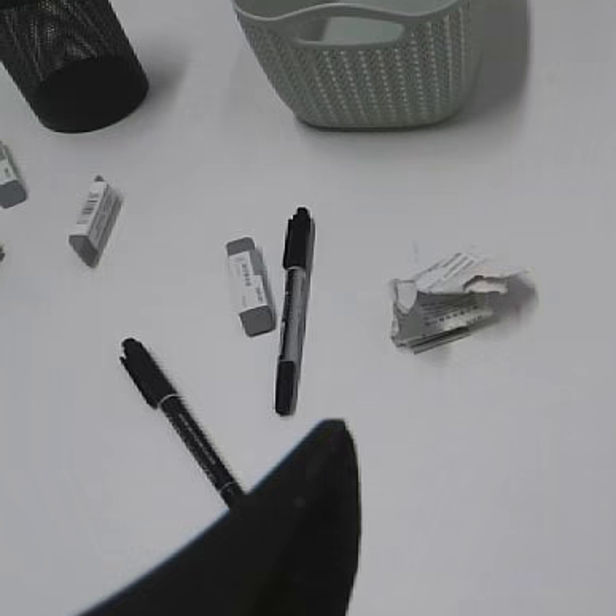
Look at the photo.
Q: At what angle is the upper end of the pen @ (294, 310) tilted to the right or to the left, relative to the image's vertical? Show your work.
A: Ends: upper (302, 207); lower (285, 414)
Result: to the right by 5°
